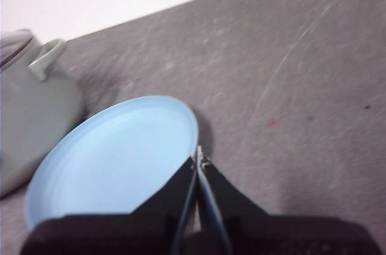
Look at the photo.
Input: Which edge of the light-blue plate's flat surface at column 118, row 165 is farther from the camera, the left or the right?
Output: the left edge
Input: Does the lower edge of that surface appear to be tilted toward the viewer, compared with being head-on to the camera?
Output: yes
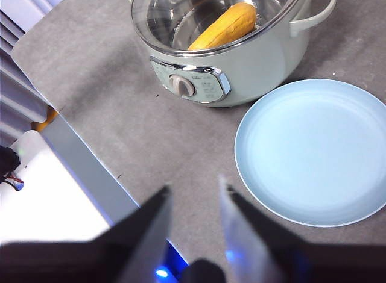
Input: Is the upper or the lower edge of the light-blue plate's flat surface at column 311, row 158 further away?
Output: the upper edge
